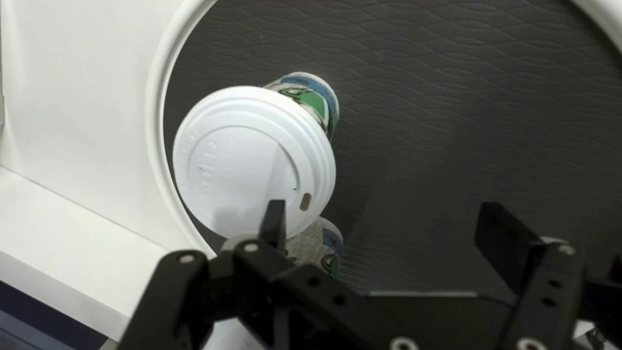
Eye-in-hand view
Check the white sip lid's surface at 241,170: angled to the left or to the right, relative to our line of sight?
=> left
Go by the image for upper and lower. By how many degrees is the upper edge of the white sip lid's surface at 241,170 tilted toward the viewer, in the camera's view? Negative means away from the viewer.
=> 24
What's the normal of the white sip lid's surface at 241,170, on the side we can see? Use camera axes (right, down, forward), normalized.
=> x=-0.14, y=0.40, z=-0.90
